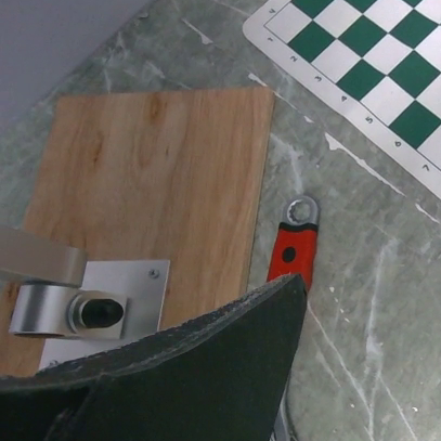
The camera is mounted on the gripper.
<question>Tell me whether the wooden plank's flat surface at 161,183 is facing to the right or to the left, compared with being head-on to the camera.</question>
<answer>to the left</answer>
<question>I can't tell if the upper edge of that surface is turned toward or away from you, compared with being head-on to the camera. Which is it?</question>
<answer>away from me</answer>
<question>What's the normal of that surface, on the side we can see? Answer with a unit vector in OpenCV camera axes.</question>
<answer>x=-0.51, y=-0.32, z=-0.80</answer>
